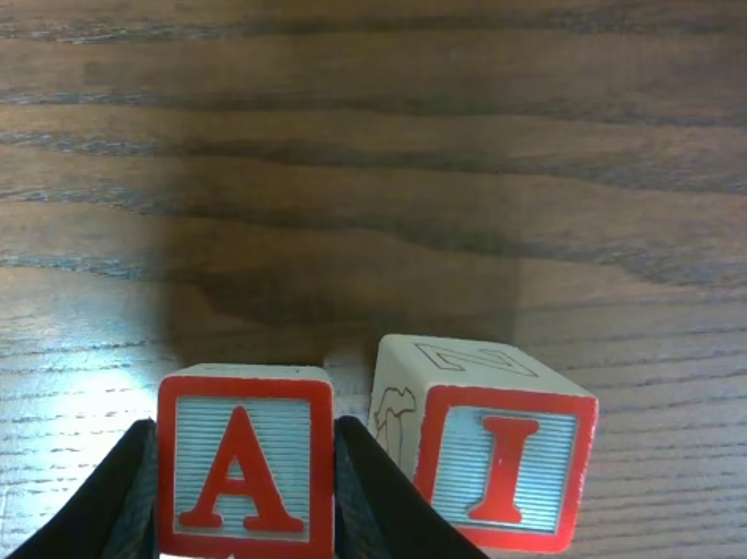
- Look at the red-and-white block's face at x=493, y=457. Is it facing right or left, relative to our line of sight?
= Right.
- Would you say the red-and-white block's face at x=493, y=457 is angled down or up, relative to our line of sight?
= Down.
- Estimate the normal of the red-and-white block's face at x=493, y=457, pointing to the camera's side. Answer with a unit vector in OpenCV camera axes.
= [0.25, 0.13, -0.96]
